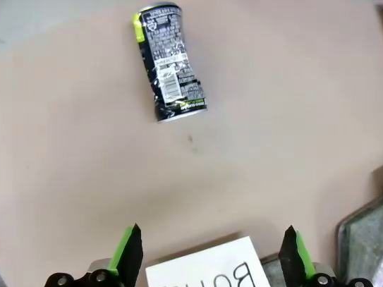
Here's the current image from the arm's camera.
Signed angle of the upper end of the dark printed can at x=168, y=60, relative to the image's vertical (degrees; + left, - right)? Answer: 14
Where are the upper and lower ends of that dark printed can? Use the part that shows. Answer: x=154, y=4 and x=182, y=117
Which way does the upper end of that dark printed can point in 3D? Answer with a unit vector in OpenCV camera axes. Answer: (-0.23, -0.96, -0.14)
